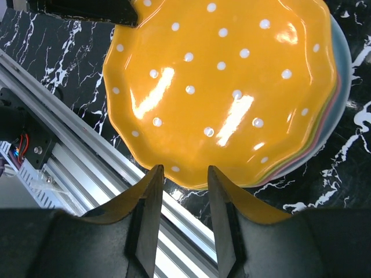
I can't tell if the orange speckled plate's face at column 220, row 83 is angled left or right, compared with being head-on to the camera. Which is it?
Left.

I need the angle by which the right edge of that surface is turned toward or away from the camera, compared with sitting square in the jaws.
19 degrees toward.

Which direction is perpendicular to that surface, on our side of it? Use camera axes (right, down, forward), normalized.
x=-0.34, y=0.04, z=-0.94

